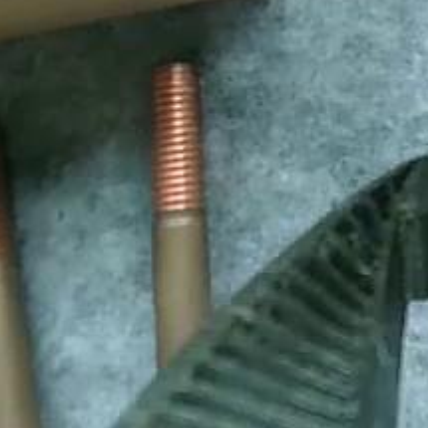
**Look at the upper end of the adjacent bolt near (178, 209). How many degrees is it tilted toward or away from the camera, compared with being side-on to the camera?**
1 degree away from the camera

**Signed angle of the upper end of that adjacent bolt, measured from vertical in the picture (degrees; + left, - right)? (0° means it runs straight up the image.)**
2

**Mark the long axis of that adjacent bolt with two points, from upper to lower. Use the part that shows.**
(173, 63) and (184, 363)

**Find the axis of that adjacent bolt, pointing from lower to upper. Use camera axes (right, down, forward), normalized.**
x=-0.08, y=-1.00, z=0.01

